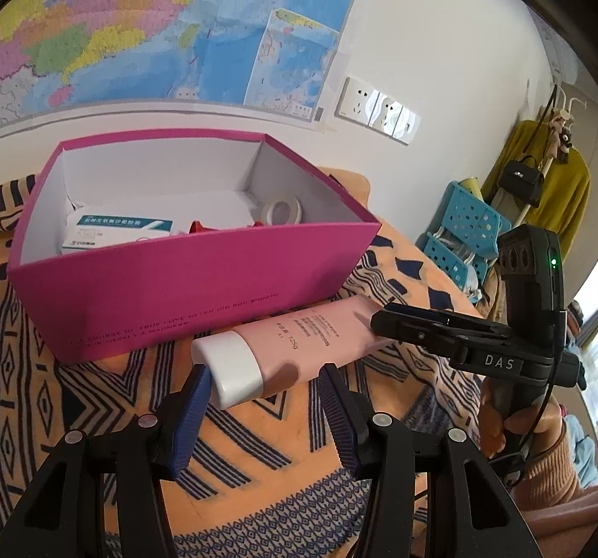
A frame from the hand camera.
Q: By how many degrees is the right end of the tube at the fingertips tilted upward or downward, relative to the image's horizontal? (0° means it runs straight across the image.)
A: 20° up.
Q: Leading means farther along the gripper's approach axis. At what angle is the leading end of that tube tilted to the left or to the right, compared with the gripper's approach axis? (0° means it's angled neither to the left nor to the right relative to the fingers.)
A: 55° right.
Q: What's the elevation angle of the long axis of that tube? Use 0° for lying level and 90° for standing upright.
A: 5°.
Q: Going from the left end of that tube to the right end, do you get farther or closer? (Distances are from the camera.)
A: Farther.
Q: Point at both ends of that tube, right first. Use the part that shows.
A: (384,311) and (198,379)
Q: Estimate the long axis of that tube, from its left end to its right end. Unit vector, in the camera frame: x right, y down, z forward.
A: [0.73, -0.12, 0.67]
